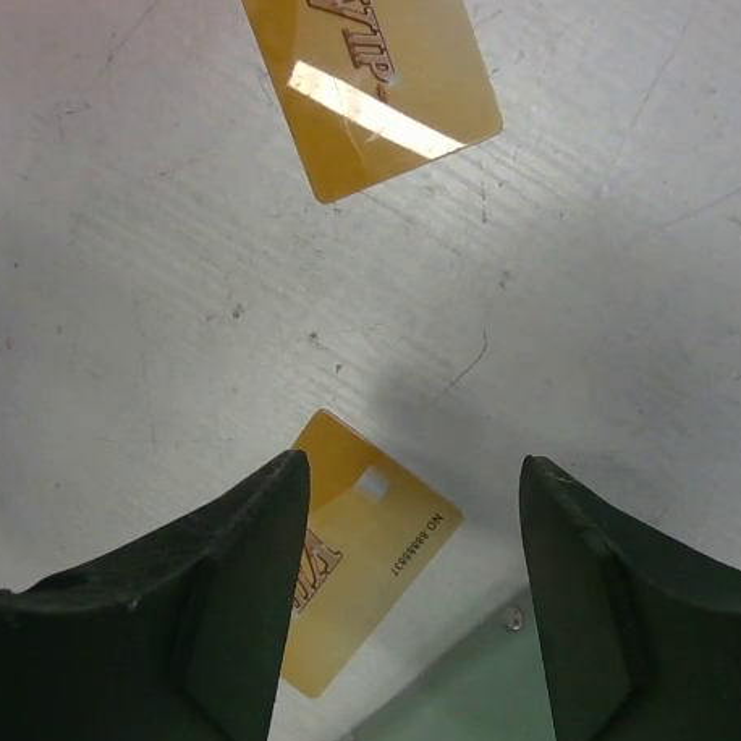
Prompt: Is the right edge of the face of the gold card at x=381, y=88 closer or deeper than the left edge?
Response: closer

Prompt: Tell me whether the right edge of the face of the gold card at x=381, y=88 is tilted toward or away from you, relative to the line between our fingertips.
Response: toward me

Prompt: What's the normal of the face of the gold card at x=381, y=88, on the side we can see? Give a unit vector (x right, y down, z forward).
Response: (-0.25, 0.18, -0.95)

